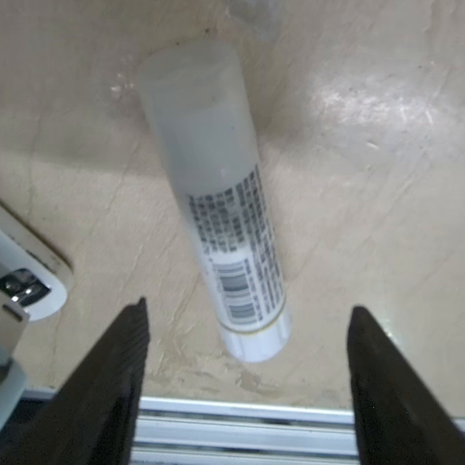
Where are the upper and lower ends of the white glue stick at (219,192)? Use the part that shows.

(178,45) and (266,359)

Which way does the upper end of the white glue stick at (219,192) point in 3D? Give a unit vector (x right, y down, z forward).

(-0.23, -0.71, -0.66)

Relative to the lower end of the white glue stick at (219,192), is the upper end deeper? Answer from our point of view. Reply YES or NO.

NO

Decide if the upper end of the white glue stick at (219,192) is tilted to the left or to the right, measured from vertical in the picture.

to the left

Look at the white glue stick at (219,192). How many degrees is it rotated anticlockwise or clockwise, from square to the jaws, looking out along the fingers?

anticlockwise by 12°

